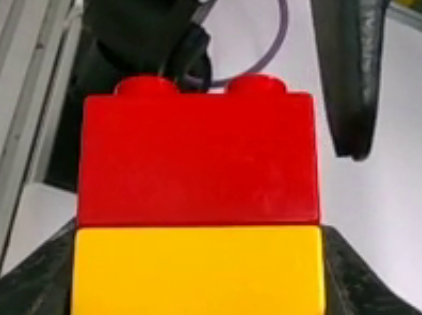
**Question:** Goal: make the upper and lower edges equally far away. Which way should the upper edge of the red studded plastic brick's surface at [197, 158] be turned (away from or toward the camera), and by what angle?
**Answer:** turn it 26 deg toward the camera

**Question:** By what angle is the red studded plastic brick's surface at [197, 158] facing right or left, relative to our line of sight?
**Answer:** 7 deg left

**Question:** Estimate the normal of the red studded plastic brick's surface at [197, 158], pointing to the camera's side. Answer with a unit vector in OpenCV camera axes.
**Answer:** (-0.09, -0.44, -0.89)

